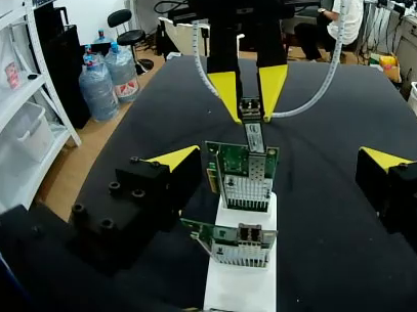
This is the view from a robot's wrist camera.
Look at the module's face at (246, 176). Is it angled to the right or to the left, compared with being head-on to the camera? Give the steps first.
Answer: Normal (right, down, forward): (-0.28, 0.73, -0.62)
Result: left
